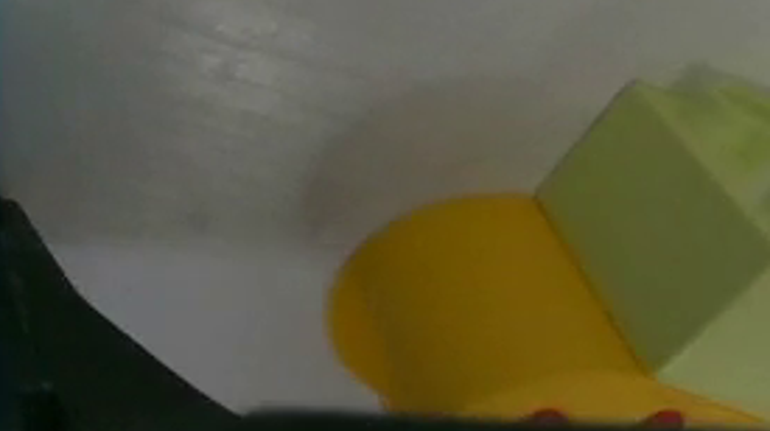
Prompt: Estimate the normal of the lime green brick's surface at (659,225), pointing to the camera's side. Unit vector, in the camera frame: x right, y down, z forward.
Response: [-0.75, -0.33, -0.58]

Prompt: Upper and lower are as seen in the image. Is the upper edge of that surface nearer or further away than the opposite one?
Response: further away

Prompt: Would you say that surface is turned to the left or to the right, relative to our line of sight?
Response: to the left

